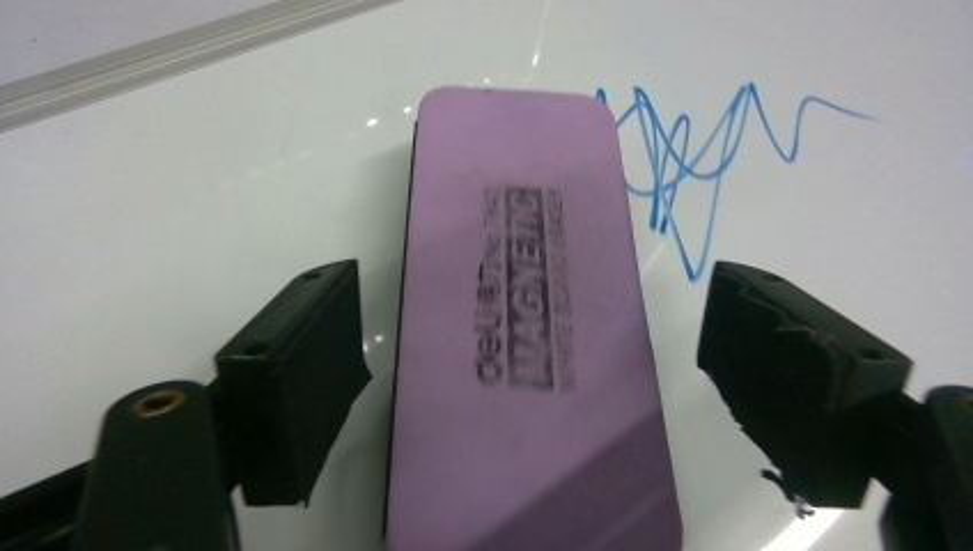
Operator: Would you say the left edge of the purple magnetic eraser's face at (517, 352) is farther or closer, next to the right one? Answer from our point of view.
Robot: Closer.
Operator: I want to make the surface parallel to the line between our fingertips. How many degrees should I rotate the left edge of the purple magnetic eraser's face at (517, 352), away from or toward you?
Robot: Turn it 5 deg away from me.
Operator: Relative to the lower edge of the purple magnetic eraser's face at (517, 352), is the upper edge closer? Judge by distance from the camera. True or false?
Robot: False.
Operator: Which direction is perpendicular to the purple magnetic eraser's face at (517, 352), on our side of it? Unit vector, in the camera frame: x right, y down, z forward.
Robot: [0.10, -0.47, -0.88]
